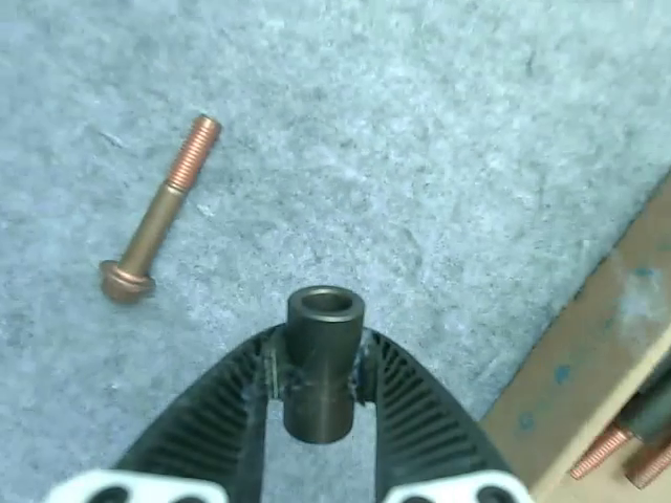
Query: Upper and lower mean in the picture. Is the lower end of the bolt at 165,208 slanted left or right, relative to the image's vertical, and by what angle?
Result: 28 degrees left
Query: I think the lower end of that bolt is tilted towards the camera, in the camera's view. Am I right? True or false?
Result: False
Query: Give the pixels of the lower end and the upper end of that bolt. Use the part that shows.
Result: 115,301 and 212,118
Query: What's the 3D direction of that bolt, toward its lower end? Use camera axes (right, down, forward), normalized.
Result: x=-0.50, y=0.86, z=0.11
